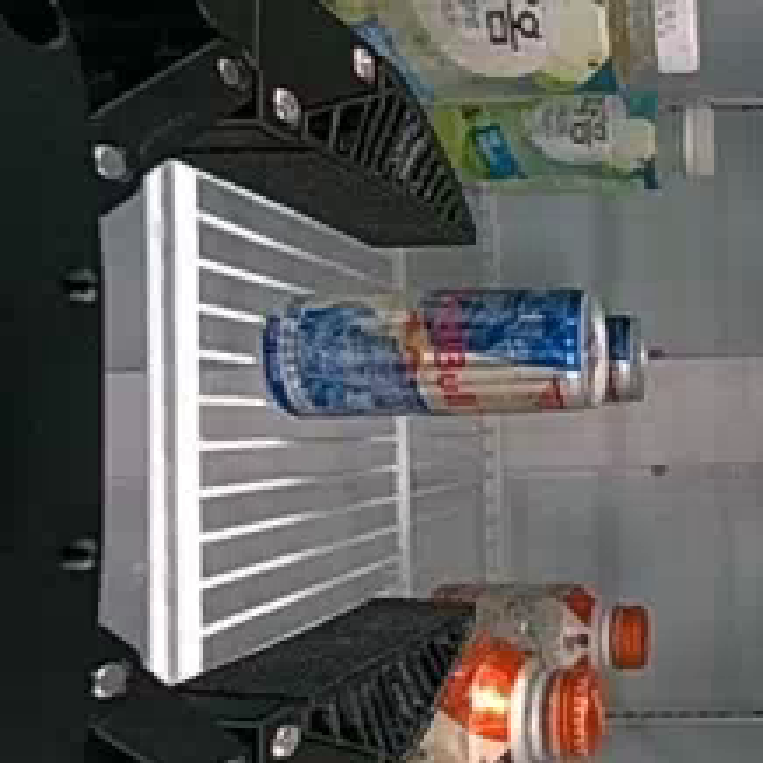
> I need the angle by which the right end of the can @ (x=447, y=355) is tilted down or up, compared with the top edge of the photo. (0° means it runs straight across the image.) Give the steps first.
Ends: right (x=605, y=351); left (x=265, y=359)
Result: Up by 1°.
